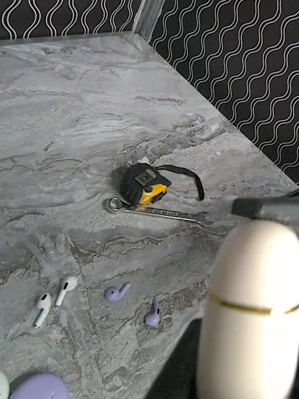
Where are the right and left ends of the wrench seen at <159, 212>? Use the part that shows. <211, 220> and <103, 204>
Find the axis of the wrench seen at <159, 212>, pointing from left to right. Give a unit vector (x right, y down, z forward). x=0.94, y=0.18, z=0.28
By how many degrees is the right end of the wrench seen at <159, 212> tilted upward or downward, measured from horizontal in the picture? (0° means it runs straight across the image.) 9° downward
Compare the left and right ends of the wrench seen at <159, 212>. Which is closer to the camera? the left end
